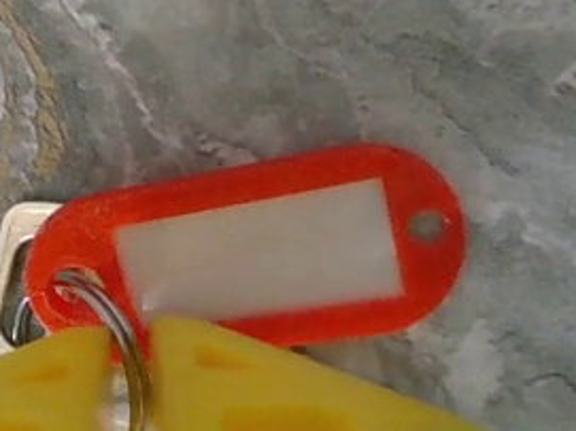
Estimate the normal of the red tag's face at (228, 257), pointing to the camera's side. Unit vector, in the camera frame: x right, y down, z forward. [-0.02, 0.29, -0.96]
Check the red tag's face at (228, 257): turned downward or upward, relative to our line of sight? down
